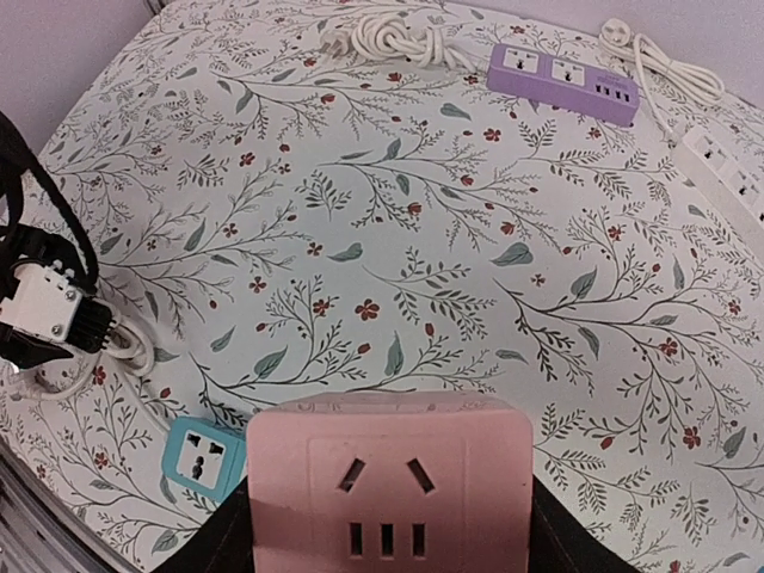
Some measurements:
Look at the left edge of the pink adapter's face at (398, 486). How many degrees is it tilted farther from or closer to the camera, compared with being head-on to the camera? farther from the camera by 4°
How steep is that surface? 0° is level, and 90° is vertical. 7°
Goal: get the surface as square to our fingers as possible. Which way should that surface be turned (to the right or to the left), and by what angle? turn it to the right by 6°
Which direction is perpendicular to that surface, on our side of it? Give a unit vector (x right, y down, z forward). [-0.10, -0.24, -0.97]
